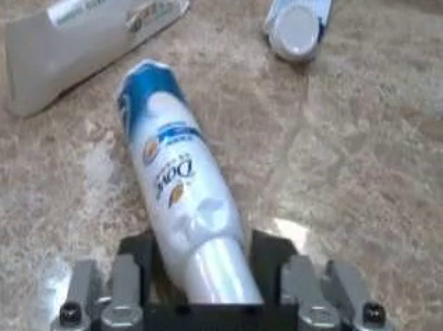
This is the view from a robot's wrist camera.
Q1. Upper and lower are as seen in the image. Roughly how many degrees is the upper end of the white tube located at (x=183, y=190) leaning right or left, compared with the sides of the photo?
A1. 19° left.

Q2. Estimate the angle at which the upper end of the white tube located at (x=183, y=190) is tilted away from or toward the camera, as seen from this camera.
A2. 40° away from the camera.

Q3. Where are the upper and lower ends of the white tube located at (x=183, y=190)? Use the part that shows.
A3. (x=139, y=64) and (x=230, y=324)

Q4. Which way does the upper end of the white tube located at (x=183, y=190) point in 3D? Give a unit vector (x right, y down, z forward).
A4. x=-0.39, y=-0.69, z=0.61

